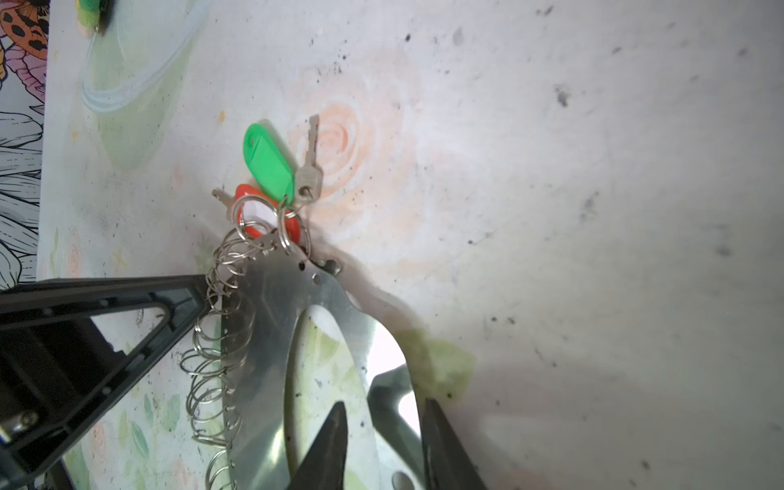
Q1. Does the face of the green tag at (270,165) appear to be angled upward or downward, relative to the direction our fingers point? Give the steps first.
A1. Normal (right, down, forward): x=-0.50, y=-0.01, z=-0.86
Fingers: x=-0.04, y=-0.41, z=0.91
Result: up

